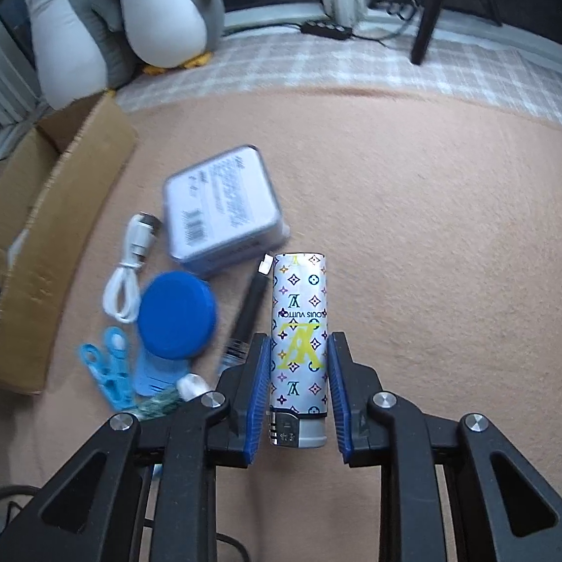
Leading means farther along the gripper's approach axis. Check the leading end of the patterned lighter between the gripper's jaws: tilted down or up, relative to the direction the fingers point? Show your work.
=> Ends: upper (297, 253); lower (299, 447)
Axis, lower to upper (right, down, forward): [0.01, -0.96, 0.29]
Fingers: [0.05, -0.31, 0.95]
Result: Up
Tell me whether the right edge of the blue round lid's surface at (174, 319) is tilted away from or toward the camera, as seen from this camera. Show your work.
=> Normal (right, down, forward): [-0.15, -0.25, -0.96]
Result: Toward the camera
